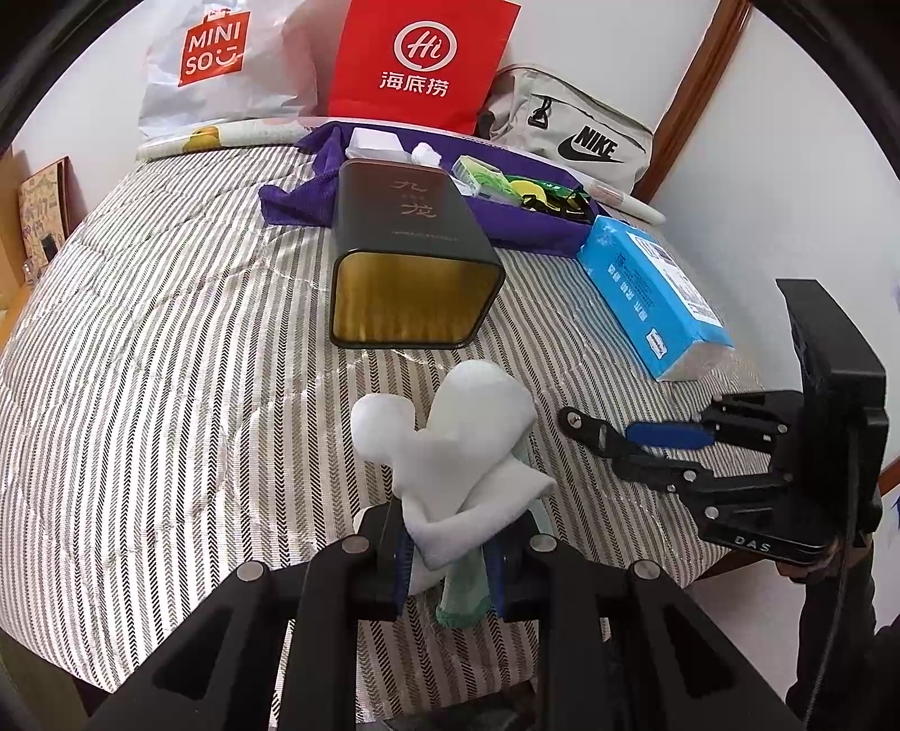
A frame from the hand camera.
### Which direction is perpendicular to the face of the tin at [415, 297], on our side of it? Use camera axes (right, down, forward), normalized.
x=0.22, y=0.80, z=-0.56

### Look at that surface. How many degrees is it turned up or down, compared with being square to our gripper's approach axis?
44 deg down

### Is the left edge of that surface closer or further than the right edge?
Closer

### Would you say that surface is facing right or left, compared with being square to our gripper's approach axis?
Right

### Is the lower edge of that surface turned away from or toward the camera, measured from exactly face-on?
Away

